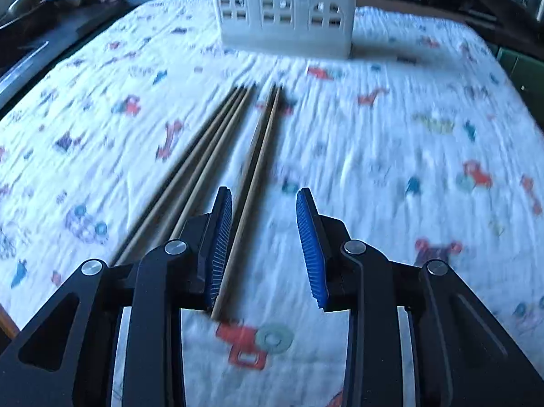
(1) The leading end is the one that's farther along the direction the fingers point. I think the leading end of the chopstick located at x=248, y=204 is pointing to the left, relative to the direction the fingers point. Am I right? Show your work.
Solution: Ends: upper x=281, y=86; lower x=215, y=320
Axis, lower to upper (right, down, forward): (0.19, -0.86, 0.48)
Fingers: (-0.04, -0.51, 0.86)
Result: No.
